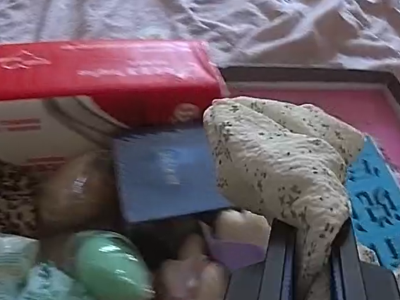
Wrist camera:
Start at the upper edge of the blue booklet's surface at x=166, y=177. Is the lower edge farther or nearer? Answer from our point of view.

Nearer.

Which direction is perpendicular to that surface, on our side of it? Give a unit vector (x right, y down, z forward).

x=0.11, y=-0.62, z=-0.78

